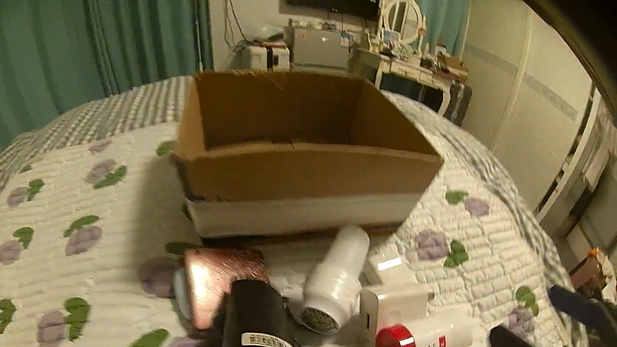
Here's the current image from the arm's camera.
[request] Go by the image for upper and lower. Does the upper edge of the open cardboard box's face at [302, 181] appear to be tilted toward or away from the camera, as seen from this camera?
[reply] Toward.
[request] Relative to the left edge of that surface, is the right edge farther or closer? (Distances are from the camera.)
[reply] Farther.
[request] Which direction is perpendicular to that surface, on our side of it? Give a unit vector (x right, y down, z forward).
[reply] (0.27, 0.60, -0.75)
